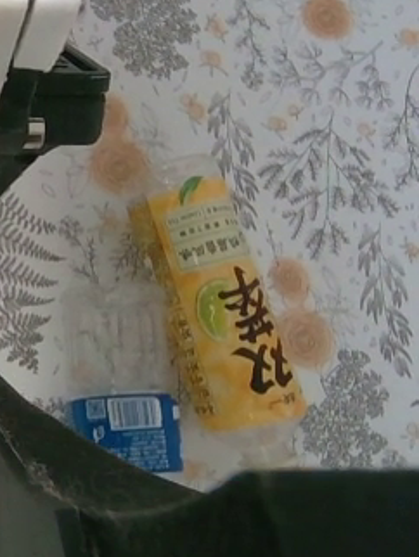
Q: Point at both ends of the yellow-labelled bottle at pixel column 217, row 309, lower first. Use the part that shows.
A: column 271, row 465 and column 166, row 164
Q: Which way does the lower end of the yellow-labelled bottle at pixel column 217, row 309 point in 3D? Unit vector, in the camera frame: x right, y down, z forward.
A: x=0.30, y=0.95, z=-0.07
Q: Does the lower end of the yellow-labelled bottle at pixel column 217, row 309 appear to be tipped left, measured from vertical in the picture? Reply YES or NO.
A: NO
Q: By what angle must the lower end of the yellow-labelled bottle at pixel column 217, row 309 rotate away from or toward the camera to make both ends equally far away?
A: turn it 2 degrees away from the camera
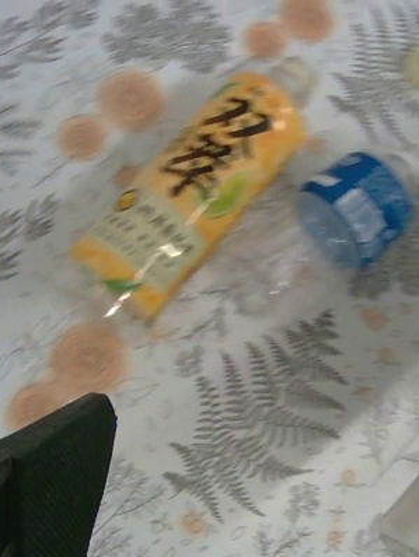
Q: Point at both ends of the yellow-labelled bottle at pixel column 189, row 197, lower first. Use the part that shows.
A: column 99, row 303 and column 284, row 87
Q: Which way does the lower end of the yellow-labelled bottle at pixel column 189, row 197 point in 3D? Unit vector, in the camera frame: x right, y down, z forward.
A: x=-0.61, y=0.76, z=-0.24
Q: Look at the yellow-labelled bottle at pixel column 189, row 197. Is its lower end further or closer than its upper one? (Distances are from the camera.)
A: closer
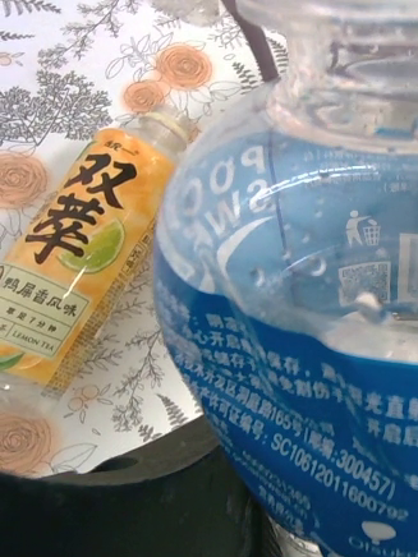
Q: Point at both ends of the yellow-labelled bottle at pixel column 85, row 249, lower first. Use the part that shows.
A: column 13, row 413 and column 154, row 97
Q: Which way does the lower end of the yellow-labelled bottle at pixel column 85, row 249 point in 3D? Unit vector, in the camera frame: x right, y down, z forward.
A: x=-0.33, y=0.92, z=-0.21
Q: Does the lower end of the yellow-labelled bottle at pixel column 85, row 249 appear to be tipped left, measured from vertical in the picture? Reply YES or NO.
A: YES
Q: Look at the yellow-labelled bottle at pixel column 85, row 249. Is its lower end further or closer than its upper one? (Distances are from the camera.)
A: closer
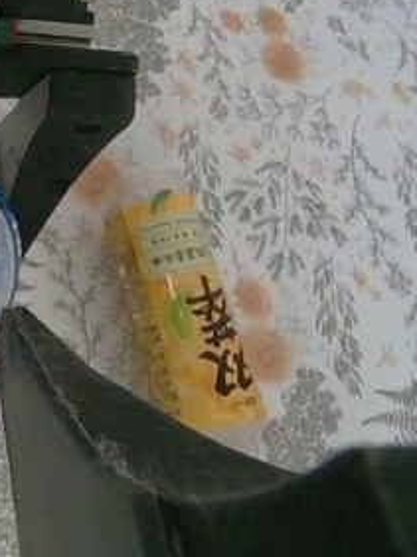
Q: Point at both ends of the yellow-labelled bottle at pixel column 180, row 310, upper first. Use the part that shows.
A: column 135, row 178 and column 228, row 452
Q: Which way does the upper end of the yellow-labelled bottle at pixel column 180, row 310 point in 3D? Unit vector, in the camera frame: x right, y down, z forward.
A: x=-0.31, y=-0.94, z=0.16
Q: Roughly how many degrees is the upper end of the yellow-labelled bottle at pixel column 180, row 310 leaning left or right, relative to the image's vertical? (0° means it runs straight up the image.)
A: 19 degrees left
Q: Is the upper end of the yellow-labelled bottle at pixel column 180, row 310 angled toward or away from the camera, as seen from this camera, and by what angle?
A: 8 degrees away
